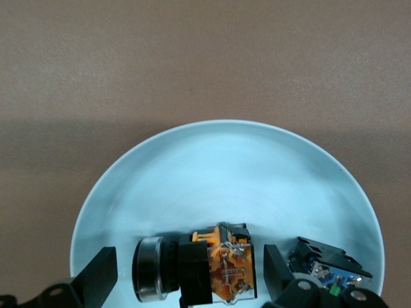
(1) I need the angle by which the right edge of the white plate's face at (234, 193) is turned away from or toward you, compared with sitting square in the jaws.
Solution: toward by 2°
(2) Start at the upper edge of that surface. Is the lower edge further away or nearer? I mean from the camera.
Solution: further away
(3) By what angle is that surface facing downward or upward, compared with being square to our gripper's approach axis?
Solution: down by 6°
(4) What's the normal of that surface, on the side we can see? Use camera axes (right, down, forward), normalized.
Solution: x=-0.05, y=0.17, z=-0.98
